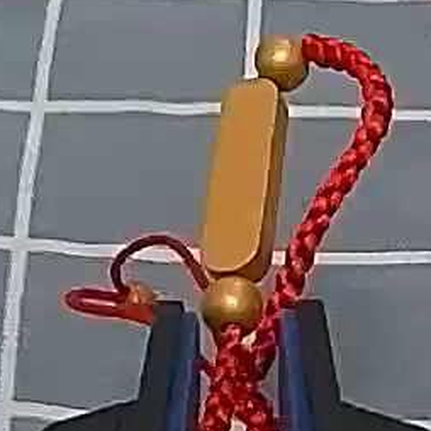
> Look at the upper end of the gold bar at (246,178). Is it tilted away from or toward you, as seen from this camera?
Away.
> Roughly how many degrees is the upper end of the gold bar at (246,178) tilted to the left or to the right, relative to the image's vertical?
8 deg right.
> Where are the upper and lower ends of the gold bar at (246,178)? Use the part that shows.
(260,78) and (232,278)
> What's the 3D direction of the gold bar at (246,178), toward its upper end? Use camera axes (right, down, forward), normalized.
(0.13, -0.81, 0.57)
